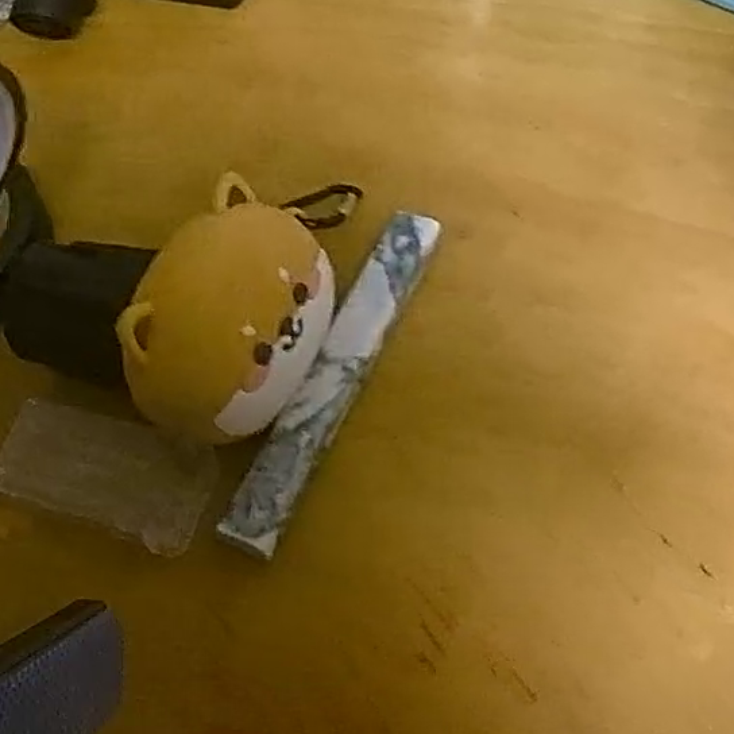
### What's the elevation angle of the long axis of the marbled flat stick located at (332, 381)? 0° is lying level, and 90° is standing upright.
0°

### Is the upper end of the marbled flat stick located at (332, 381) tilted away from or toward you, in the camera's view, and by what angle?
away by 25°

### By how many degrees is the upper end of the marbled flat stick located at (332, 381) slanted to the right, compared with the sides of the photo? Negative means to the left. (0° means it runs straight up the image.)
28

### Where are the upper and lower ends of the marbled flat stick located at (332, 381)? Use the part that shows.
(423, 213) and (242, 549)

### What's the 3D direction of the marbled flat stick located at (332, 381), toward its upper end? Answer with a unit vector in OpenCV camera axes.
x=0.42, y=-0.80, z=0.43

